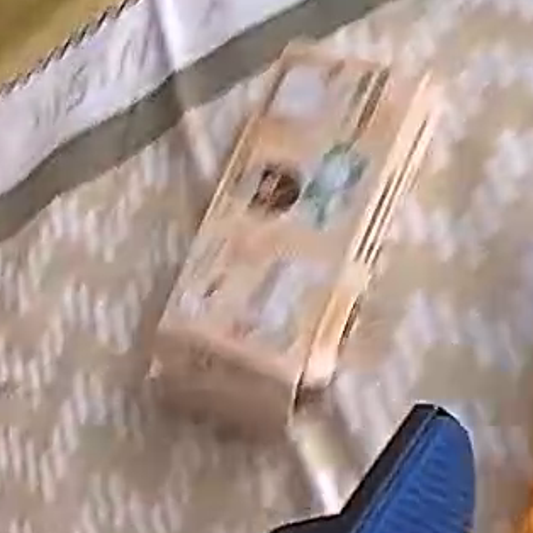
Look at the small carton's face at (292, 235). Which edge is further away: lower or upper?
upper
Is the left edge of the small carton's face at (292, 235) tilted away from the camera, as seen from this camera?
yes
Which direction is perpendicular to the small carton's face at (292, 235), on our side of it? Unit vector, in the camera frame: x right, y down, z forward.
[-0.48, -0.39, -0.79]
